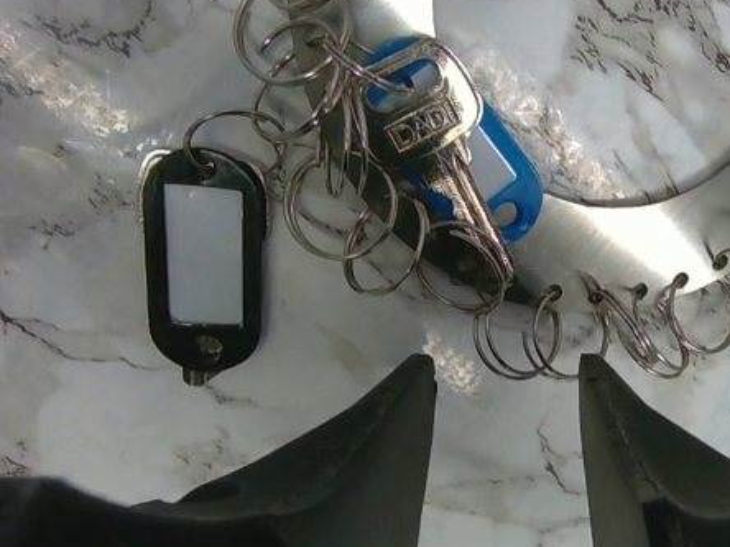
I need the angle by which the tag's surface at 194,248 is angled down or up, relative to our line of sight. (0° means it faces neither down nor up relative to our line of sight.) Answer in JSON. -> {"direction": "down", "degrees": 21}
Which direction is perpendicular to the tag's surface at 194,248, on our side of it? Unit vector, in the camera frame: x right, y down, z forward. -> [0.08, 0.38, -0.92]
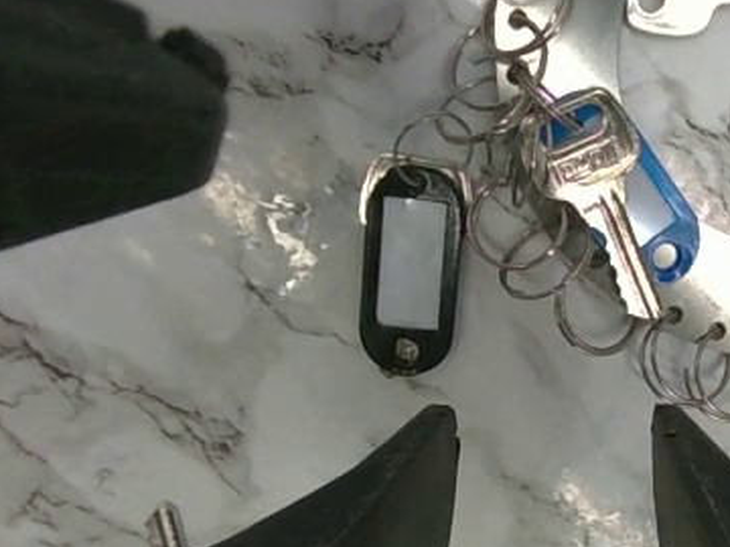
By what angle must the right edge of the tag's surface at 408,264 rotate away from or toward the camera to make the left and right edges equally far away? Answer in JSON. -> {"turn": "away", "degrees": 7}
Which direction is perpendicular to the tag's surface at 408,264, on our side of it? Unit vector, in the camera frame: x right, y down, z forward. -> [-0.17, 0.15, -0.97]
